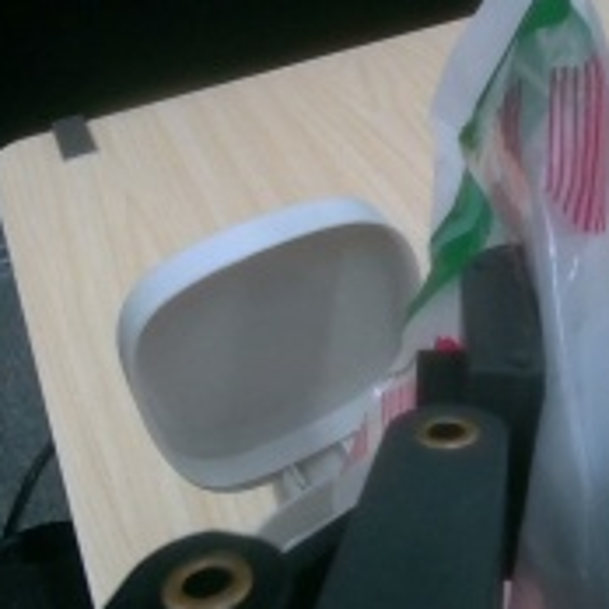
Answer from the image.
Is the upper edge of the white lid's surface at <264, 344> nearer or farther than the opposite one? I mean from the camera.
Nearer
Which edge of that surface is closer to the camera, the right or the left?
Left
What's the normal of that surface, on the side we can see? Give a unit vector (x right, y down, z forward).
(0.45, 0.61, -0.65)
